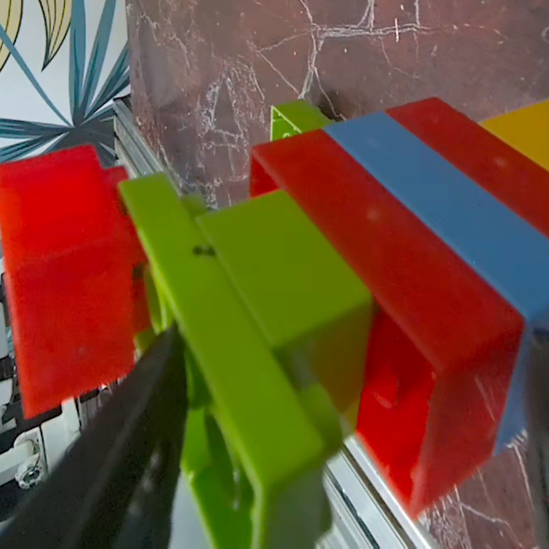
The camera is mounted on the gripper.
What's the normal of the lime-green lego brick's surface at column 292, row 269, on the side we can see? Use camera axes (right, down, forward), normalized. [0.04, -0.72, -0.70]
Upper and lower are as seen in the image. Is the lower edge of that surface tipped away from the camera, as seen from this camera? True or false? False.
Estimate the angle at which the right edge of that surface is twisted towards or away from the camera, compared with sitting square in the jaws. Away by 6 deg.
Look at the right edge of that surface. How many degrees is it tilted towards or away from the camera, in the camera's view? Away by 5 deg.
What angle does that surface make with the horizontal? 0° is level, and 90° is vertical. 89 deg.
